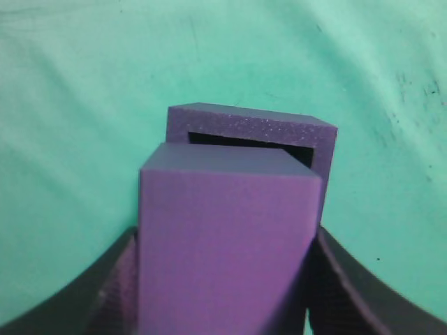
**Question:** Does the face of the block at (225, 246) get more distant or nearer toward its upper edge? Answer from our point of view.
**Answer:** nearer

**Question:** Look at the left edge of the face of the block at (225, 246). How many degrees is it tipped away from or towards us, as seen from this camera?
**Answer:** towards by 4°

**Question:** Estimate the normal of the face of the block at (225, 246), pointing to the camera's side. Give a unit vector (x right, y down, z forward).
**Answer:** (0.06, 0.23, -0.97)

